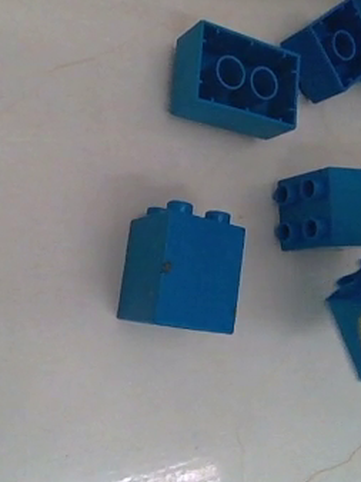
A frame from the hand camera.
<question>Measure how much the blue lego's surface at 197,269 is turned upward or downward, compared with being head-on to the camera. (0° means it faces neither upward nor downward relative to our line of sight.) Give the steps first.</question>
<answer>Normal (right, down, forward): [0.49, -0.09, -0.87]
Result: Up by 3 degrees.</answer>
